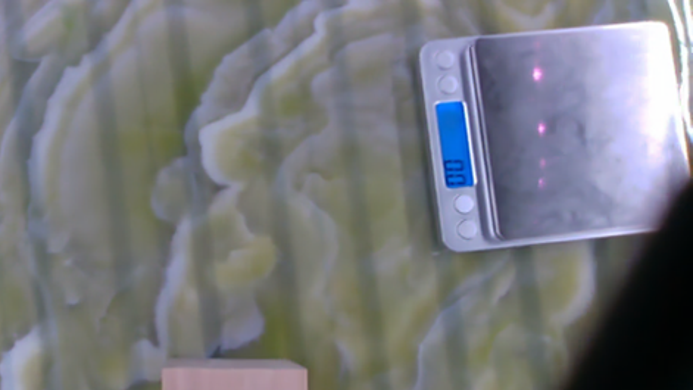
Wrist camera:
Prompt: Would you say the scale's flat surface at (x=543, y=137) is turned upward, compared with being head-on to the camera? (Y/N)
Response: Y

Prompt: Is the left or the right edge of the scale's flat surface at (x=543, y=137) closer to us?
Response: The left edge

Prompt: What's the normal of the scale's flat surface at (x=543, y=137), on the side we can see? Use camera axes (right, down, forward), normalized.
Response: (0.19, -0.18, -0.97)

